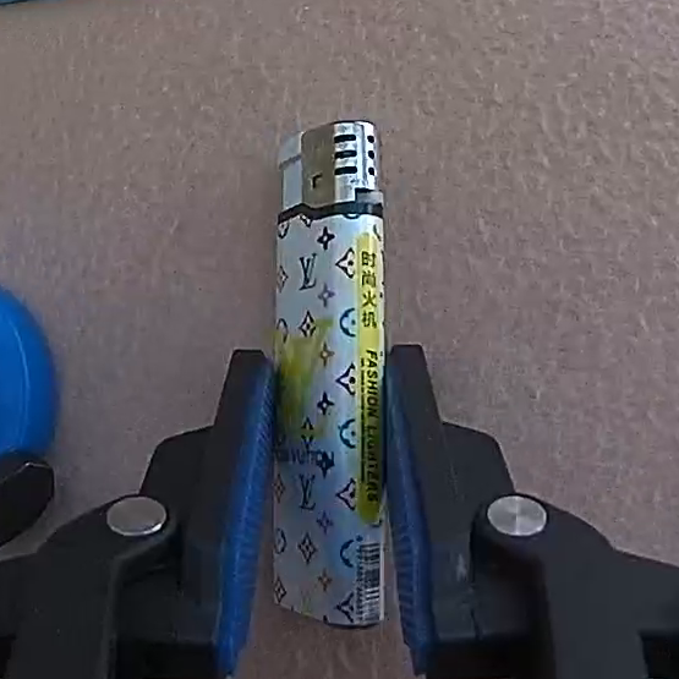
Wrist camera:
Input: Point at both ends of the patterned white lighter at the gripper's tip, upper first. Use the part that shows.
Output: (328, 121) and (328, 627)
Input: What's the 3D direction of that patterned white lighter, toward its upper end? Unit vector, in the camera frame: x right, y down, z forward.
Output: [0.00, -1.00, 0.07]
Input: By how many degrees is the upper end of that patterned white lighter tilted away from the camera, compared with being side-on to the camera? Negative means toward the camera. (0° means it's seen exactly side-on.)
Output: 2
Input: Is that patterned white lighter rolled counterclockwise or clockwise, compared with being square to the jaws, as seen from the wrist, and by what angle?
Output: 0 degrees
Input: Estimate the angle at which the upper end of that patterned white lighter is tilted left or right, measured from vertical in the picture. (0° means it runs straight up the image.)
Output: 0 degrees
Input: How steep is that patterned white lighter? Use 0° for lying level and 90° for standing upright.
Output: 2 degrees
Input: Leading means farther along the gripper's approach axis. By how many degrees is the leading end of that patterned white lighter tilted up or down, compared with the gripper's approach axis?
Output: up by 59 degrees
